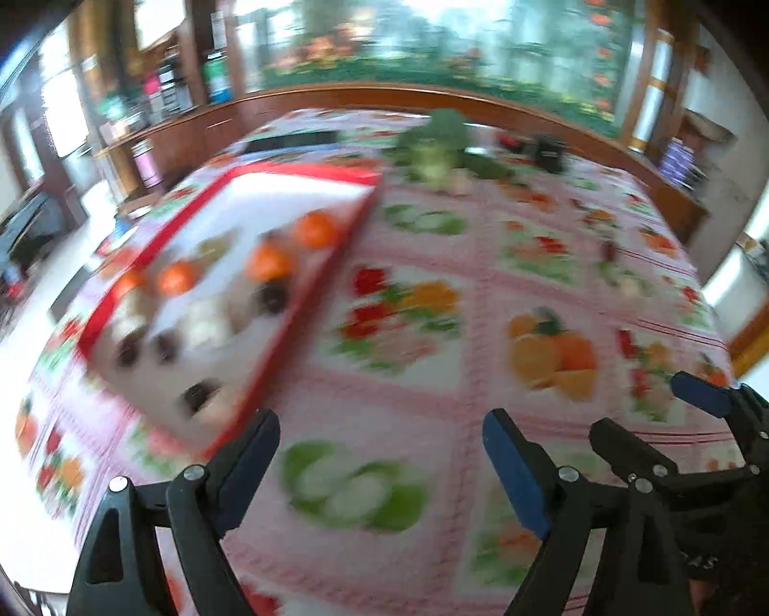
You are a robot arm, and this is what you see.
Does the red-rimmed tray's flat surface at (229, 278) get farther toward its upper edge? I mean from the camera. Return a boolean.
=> true
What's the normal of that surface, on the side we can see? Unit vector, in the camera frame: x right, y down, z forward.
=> (0.04, -0.61, -0.79)
